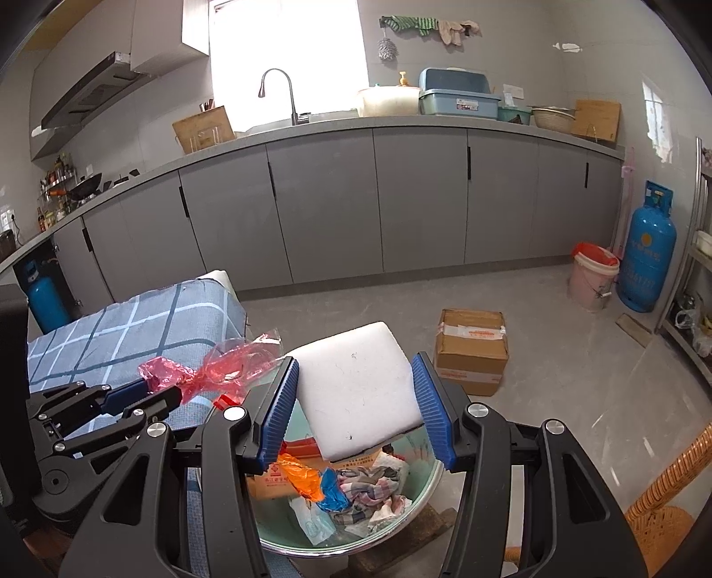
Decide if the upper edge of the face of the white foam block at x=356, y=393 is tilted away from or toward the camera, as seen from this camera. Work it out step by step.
Normal (right, down, forward): (-0.03, -0.64, -0.77)
Result: away from the camera
